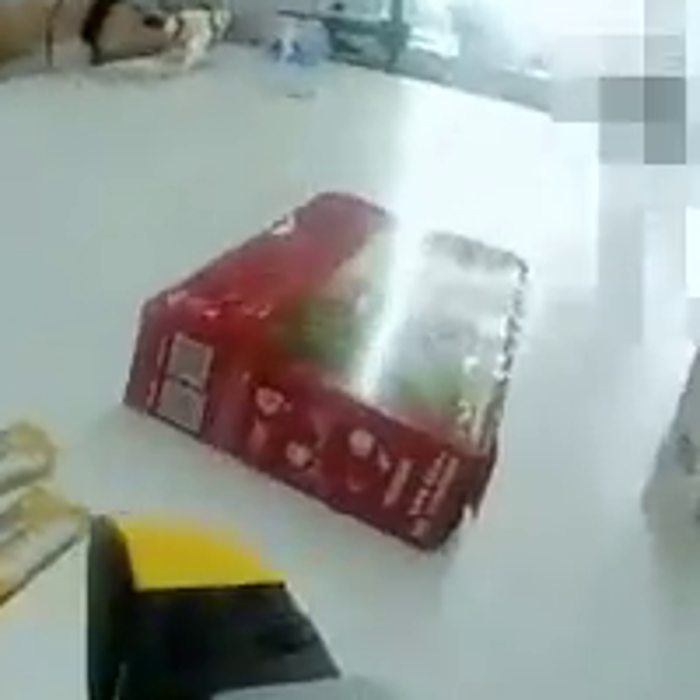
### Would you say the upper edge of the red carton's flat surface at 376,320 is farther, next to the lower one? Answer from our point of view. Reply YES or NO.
YES

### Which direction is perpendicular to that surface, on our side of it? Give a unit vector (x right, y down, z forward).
(0.27, -0.86, -0.44)

